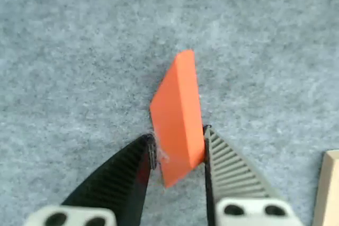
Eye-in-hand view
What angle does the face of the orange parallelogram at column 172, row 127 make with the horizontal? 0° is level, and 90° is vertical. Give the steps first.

Normal (right, down, forward): x=-0.71, y=0.39, z=-0.58
Up: x=0.00, y=0.44, z=-0.90
Result: 46 deg

